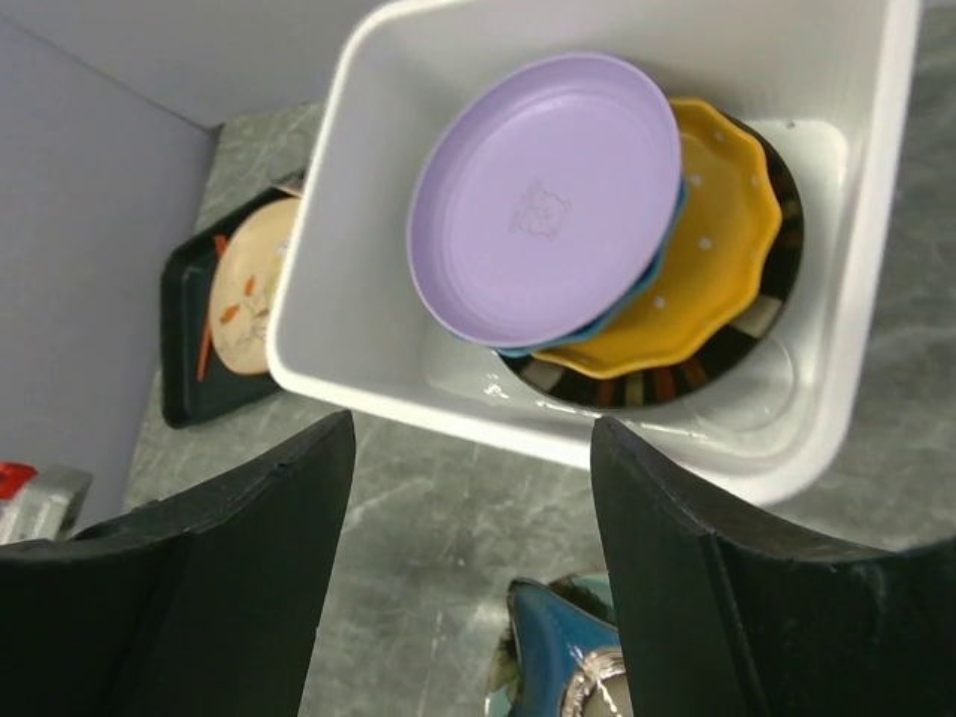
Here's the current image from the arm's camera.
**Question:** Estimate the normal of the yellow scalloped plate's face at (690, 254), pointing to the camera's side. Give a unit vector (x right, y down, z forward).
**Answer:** [-0.52, -0.22, -0.83]

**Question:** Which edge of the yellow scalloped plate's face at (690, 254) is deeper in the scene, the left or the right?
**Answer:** the left edge

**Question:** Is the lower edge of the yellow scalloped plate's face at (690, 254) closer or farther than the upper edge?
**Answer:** closer

